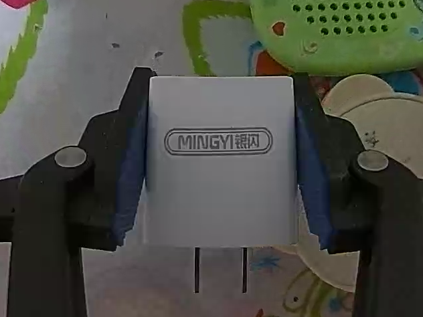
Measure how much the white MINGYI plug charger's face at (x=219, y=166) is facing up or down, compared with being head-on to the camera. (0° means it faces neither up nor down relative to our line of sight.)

Up by 3°

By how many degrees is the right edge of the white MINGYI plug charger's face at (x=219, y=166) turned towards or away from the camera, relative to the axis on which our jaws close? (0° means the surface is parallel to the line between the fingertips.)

Towards the camera by 1°

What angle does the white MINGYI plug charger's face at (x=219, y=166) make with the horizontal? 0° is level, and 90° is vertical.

4°

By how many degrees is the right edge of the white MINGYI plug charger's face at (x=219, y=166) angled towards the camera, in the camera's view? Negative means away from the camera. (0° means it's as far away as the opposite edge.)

0

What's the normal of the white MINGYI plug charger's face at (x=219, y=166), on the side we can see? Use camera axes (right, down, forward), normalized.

x=-0.02, y=-0.08, z=-1.00

